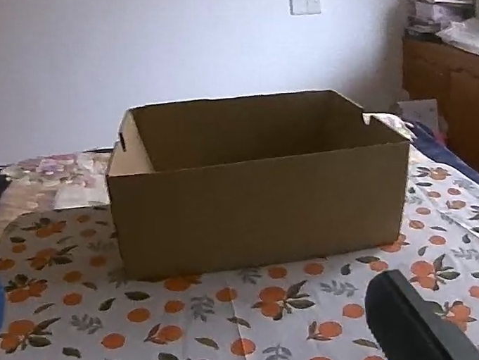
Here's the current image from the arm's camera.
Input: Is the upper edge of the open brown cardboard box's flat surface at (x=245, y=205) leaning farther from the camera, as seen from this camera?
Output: no
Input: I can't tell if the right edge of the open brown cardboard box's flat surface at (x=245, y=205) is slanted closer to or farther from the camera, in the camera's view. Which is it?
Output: farther
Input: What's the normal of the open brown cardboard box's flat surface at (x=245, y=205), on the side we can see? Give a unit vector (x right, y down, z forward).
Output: [0.17, 0.45, -0.88]
